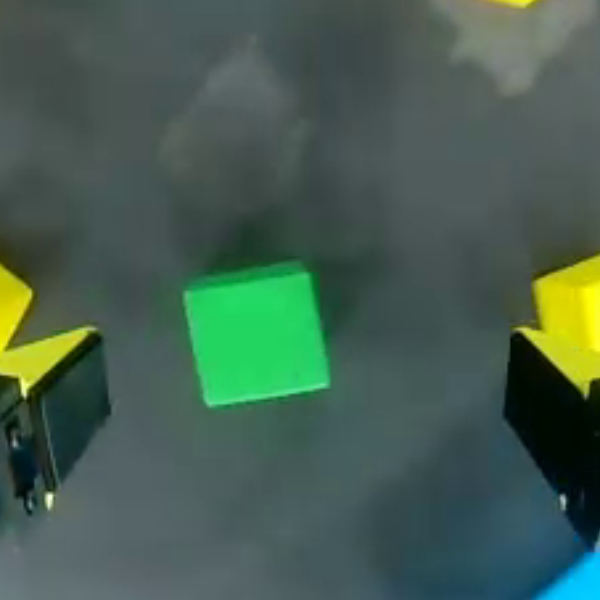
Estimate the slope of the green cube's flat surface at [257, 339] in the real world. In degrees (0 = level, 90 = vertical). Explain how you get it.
Normal (right, down, forward): x=0.07, y=0.15, z=-0.99
Up: x=0.03, y=0.14, z=-0.99
Result: 2°.
